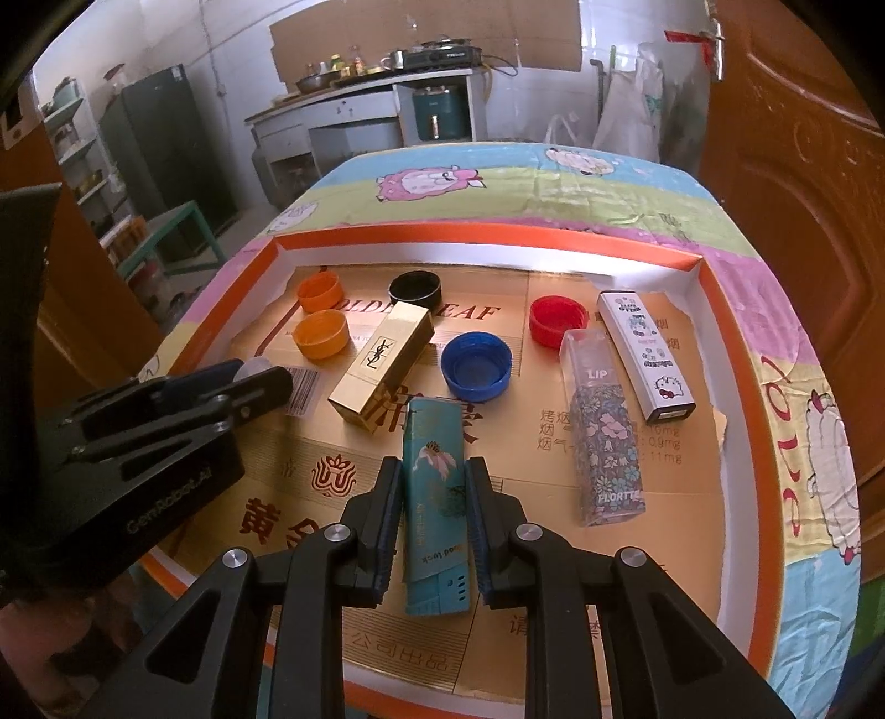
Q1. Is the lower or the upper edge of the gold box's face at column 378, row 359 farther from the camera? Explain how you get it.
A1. Normal (right, down, forward): x=-0.01, y=-0.59, z=-0.81
Result: upper

